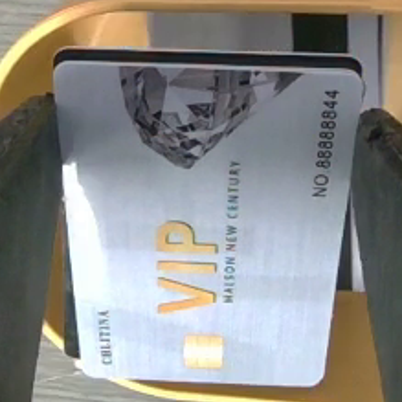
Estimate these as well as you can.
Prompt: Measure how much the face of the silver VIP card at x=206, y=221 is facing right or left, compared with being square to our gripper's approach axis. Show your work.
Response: Normal (right, down, forward): (-0.04, 0.67, -0.74)
Fingers: (0.01, -0.89, 0.46)
Result: Left by 1 degree

